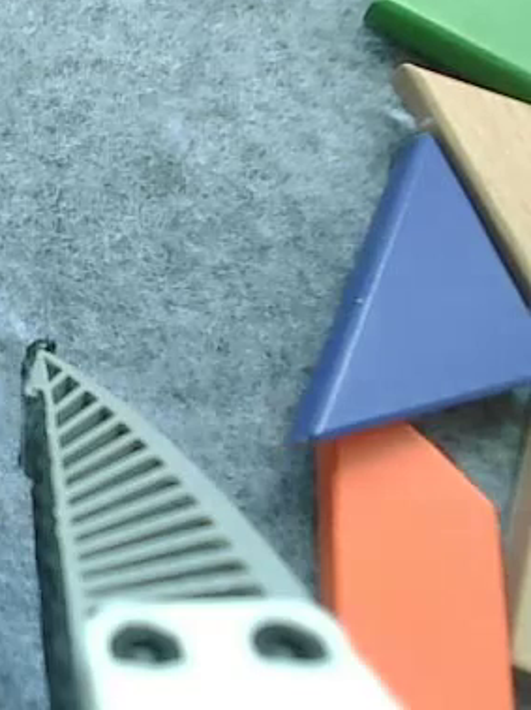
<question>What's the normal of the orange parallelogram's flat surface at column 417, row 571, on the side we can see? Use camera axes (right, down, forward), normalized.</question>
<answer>x=0.24, y=-0.31, z=-0.92</answer>
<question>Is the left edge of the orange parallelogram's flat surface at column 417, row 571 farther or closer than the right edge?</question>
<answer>closer</answer>
